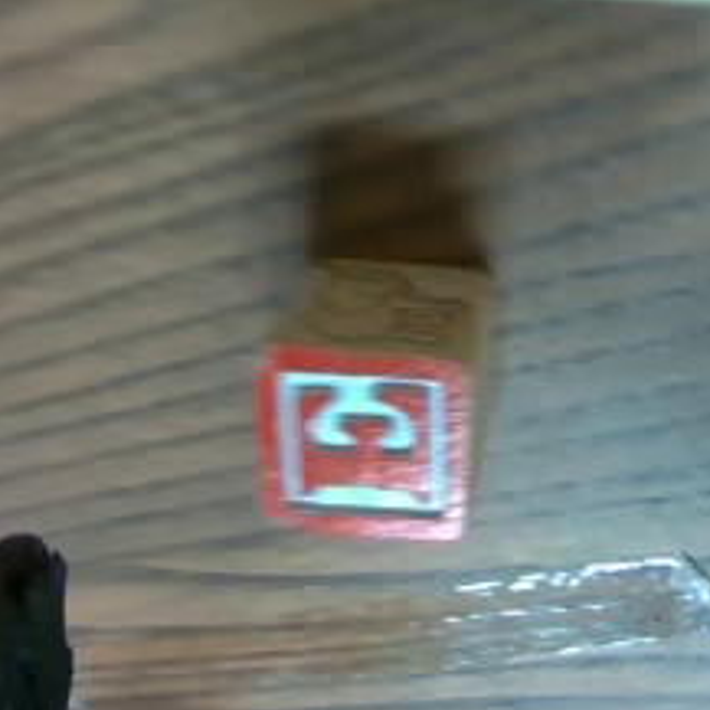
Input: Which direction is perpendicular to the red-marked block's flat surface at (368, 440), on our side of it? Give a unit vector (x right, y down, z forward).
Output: x=-0.20, y=0.47, z=-0.86
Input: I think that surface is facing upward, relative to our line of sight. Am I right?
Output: no
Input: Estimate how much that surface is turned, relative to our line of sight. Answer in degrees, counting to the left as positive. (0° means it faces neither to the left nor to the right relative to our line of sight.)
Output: 13
